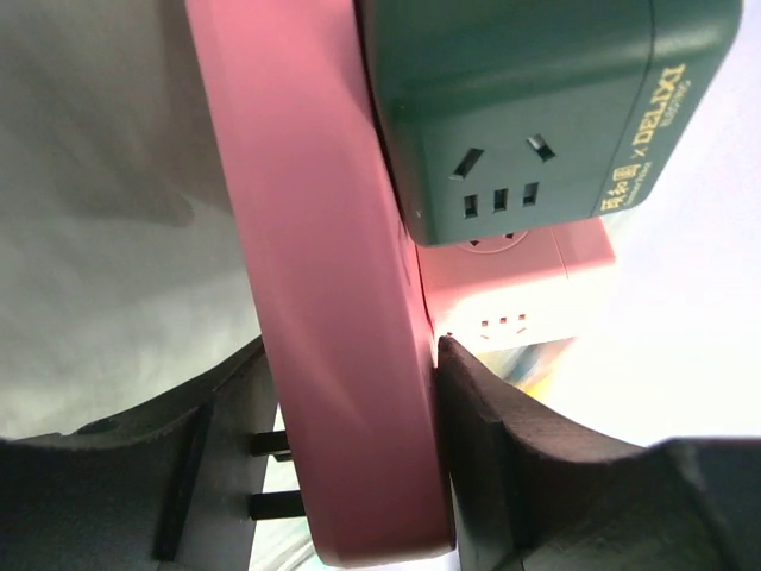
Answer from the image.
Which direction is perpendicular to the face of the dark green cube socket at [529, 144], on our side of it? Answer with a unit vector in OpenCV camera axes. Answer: (0.08, 0.88, -0.47)
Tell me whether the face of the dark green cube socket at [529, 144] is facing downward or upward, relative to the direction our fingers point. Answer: down
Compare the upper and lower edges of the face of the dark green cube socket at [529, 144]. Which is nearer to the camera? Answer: upper
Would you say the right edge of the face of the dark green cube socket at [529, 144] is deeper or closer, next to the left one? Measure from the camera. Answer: deeper
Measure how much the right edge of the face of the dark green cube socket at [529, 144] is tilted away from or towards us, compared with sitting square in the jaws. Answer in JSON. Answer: {"direction": "away", "degrees": 5}
